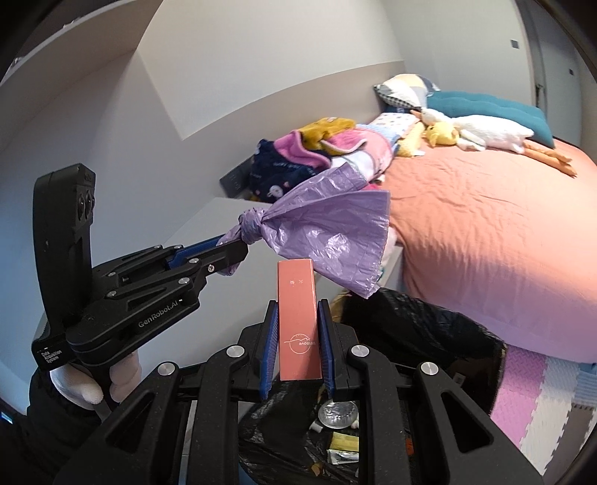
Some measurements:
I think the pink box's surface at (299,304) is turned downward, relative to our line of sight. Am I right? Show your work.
Normal (right, down, forward): [-0.04, -0.59, -0.80]
Result: No
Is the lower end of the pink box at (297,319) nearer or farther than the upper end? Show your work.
Ends: lower (300,379); upper (295,259)
Axis, upper to lower (right, down, forward): [0.04, 0.82, -0.57]
Result: Nearer
